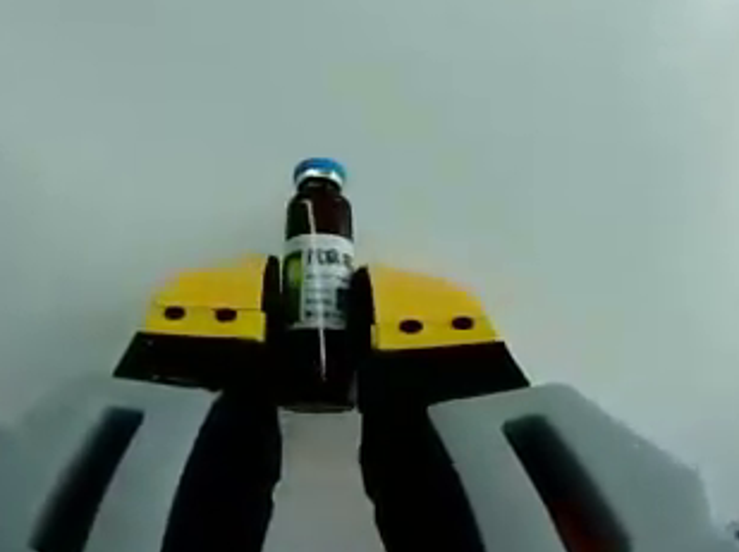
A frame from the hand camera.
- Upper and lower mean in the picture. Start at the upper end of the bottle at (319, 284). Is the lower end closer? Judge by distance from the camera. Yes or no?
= Yes
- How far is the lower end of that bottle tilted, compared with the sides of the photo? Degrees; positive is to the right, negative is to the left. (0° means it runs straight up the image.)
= -1
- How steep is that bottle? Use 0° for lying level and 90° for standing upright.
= 3°
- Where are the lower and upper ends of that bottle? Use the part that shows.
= (318, 407) and (321, 158)
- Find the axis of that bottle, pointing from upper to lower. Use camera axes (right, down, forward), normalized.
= [0.05, 0.90, -0.43]
